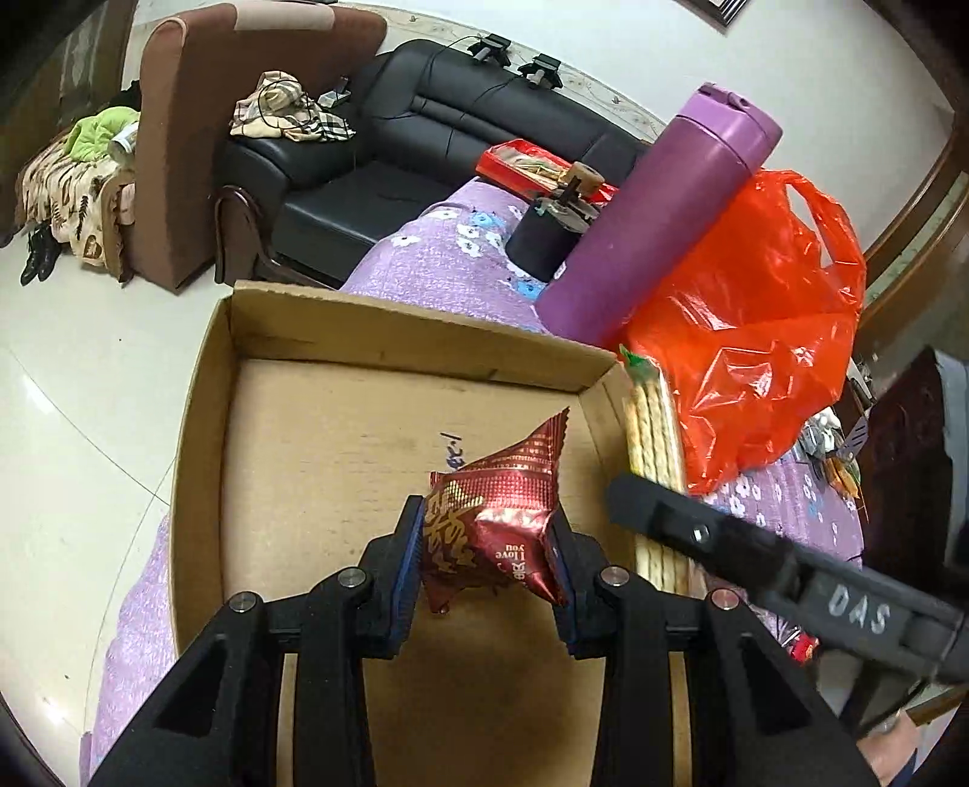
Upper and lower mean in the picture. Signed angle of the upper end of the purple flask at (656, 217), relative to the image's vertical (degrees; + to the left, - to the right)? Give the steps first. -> Ends: upper (749, 100); lower (558, 337)
Result: -39
